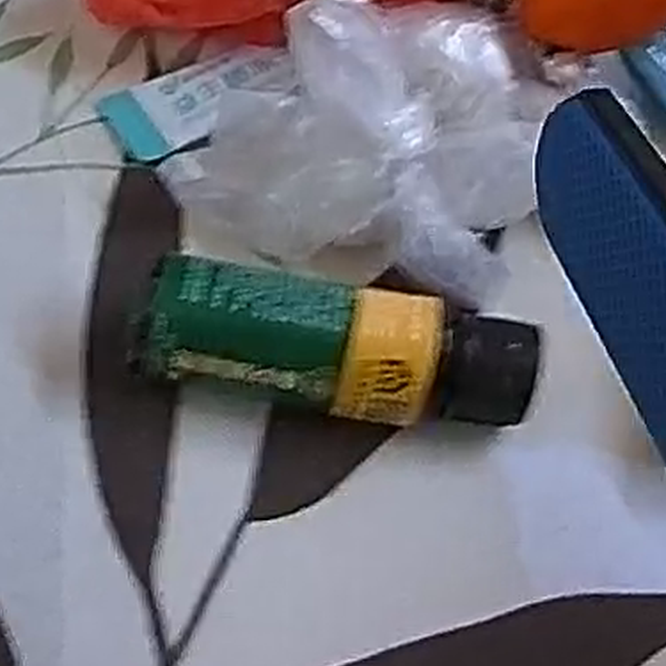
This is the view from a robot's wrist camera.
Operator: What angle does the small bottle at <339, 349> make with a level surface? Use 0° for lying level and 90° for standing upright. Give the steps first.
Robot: Ends: right <536, 384>; left <142, 303>
Axis, left to right (right, down, forward): [0.96, 0.23, 0.12]
Up: [0.14, -0.55, -0.82]
Result: 5°
